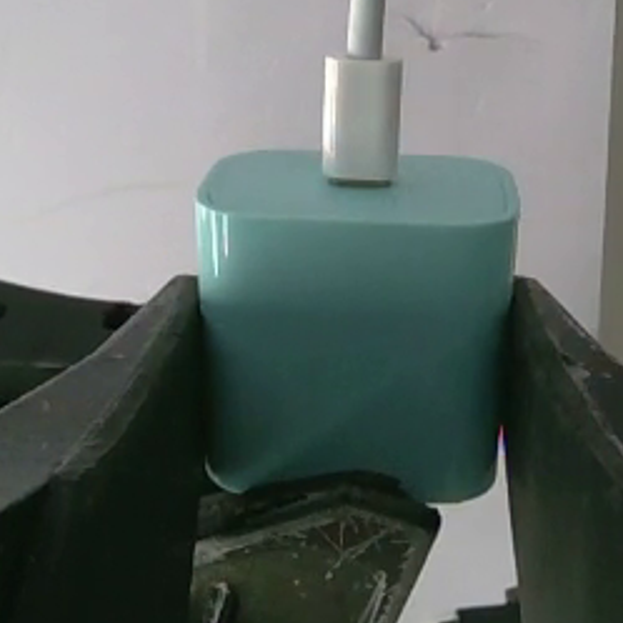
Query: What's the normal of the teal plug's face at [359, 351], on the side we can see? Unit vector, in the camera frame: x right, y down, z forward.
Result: x=-0.10, y=0.39, z=-0.92
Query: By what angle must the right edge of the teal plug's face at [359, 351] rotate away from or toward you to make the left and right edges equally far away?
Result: Turn it 3 degrees away from me
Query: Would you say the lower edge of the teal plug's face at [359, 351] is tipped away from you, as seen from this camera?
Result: Yes
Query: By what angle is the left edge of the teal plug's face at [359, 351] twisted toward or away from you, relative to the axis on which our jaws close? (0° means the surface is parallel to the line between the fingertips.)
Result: 2 degrees away from me
